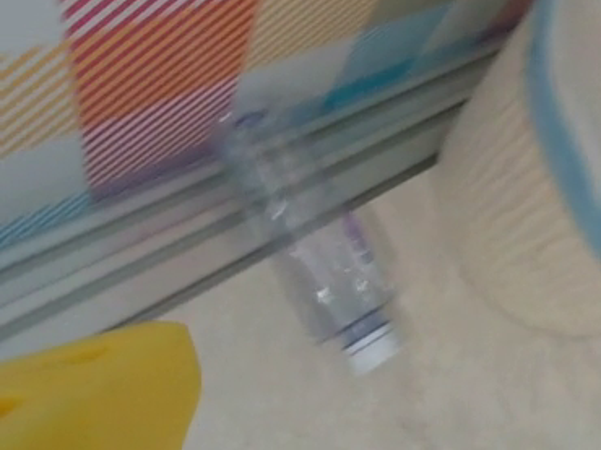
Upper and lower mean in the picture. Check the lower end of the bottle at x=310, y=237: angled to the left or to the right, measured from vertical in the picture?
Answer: right
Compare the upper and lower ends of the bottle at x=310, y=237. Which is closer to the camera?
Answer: lower
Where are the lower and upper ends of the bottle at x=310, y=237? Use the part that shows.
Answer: x=378, y=364 and x=243, y=111
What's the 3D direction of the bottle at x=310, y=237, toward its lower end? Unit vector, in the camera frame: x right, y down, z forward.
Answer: (0.45, 0.86, -0.25)
